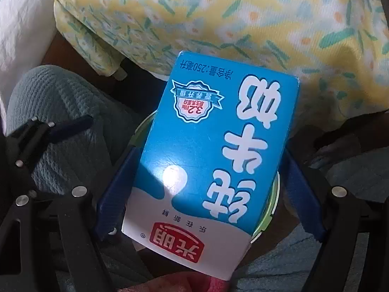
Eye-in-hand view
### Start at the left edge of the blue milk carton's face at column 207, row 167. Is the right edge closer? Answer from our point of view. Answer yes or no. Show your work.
Normal (right, down, forward): [-0.30, -0.02, -0.95]
Result: yes

